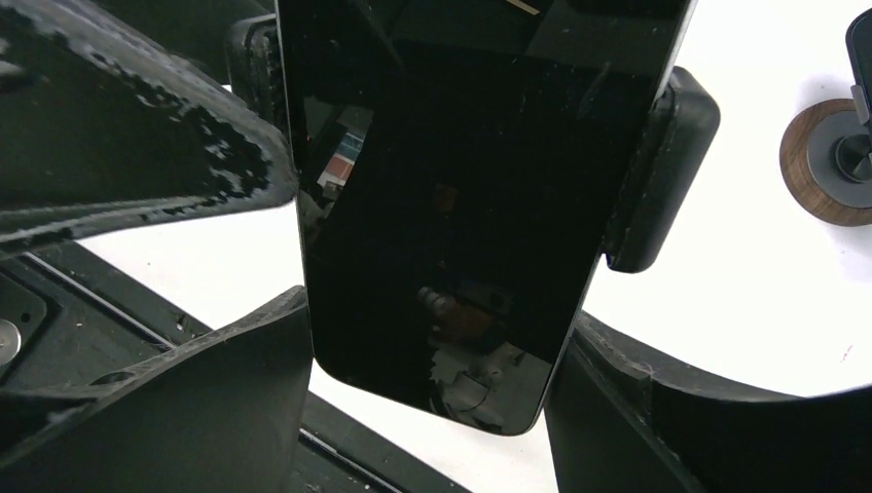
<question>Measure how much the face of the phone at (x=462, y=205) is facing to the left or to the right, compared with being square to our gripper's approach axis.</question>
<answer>Left by 12°</answer>
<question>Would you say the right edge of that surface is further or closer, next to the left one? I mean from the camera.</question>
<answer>Closer</answer>
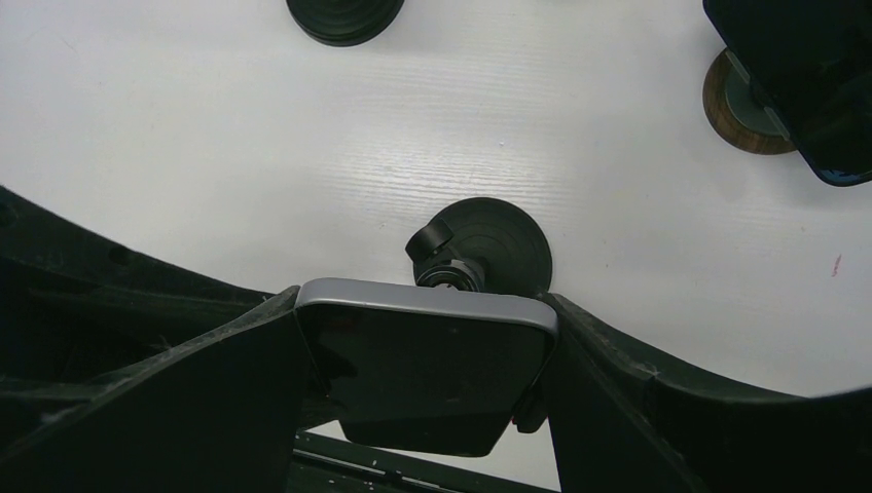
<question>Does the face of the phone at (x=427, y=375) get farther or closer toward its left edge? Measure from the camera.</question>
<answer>Farther</answer>
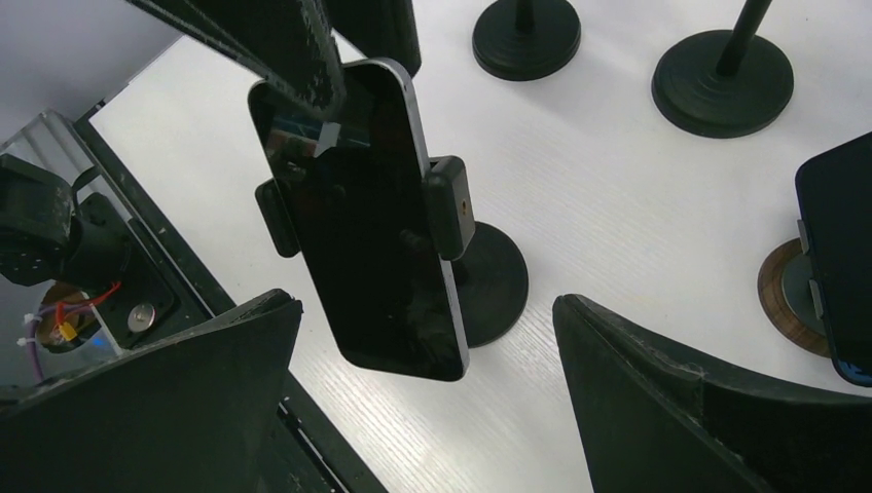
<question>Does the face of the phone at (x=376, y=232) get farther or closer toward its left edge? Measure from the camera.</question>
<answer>Farther</answer>
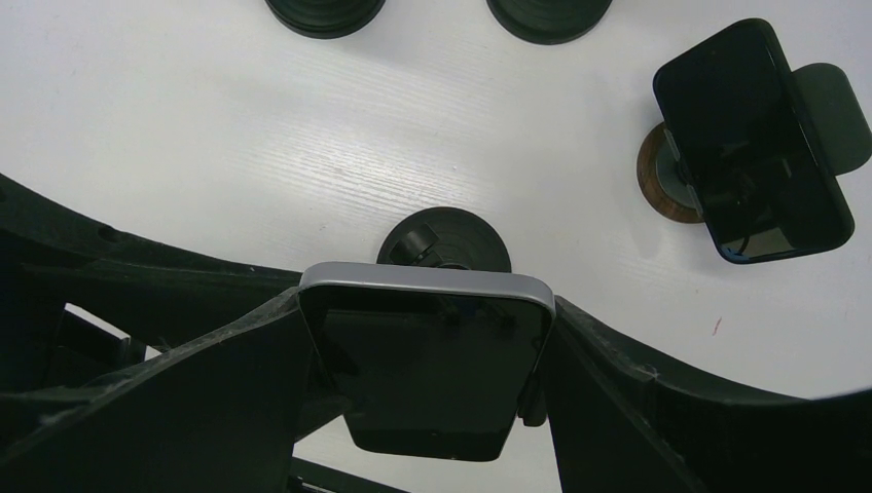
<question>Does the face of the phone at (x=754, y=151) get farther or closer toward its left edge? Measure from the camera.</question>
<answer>Farther</answer>
